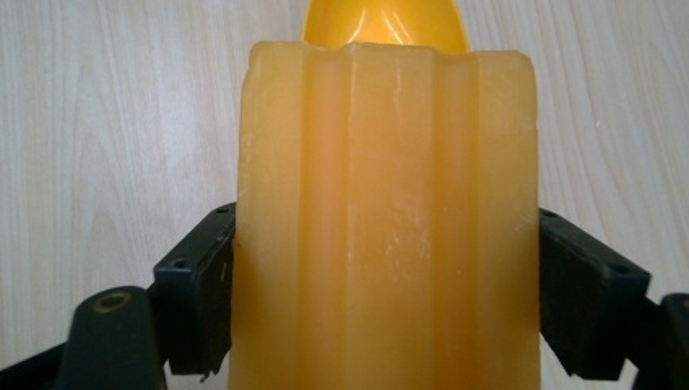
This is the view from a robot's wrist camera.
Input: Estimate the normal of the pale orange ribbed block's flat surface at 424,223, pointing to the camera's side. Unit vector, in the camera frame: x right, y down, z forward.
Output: [0.10, -0.05, -0.99]
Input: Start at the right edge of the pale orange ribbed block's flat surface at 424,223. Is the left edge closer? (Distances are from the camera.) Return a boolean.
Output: true
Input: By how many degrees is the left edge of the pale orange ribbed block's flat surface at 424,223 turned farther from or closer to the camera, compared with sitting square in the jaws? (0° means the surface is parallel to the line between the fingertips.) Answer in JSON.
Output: {"direction": "closer", "degrees": 5}
